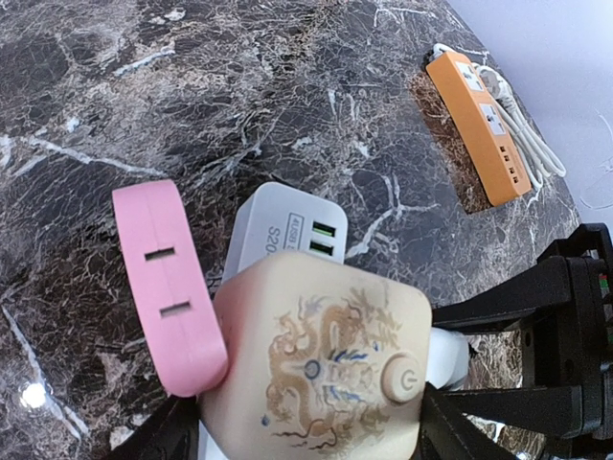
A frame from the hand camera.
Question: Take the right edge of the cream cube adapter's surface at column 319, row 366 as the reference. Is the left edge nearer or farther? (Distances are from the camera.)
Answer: Nearer.

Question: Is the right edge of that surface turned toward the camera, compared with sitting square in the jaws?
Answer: Nope.

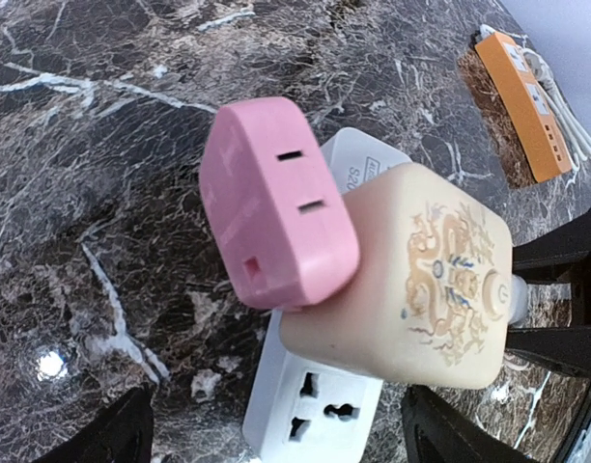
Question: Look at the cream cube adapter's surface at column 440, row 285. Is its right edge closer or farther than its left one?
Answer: Farther.

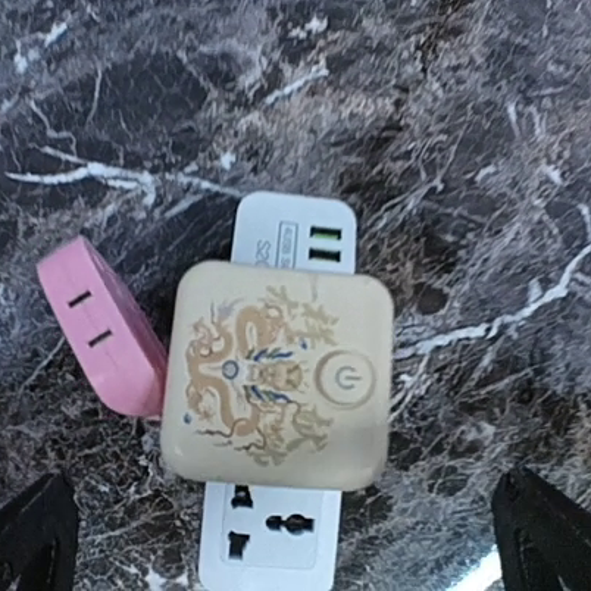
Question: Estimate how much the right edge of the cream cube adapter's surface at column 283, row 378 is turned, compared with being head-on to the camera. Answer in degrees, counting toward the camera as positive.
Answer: -5

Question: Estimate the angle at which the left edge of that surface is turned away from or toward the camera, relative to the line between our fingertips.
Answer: Toward the camera by 6 deg.

